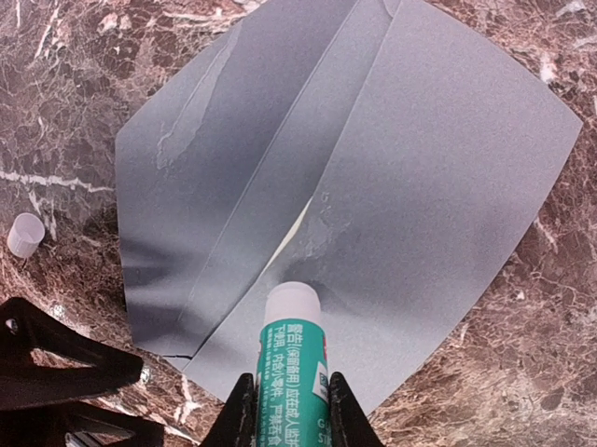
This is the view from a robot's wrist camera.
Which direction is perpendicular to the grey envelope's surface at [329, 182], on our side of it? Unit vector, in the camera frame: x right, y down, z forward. x=-0.22, y=0.17, z=-0.96
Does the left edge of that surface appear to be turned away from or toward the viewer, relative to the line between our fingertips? away from the viewer
